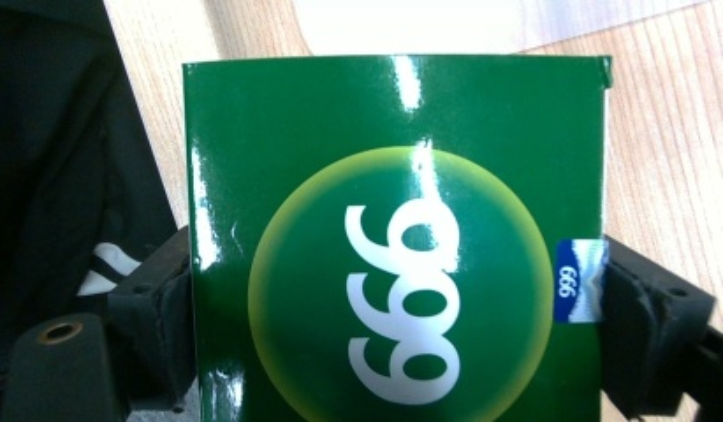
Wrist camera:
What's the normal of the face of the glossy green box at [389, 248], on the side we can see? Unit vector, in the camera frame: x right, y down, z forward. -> x=0.03, y=0.09, z=-1.00
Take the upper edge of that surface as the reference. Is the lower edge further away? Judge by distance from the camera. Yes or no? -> Yes.
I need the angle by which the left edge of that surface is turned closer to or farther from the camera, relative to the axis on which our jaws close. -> 0°.
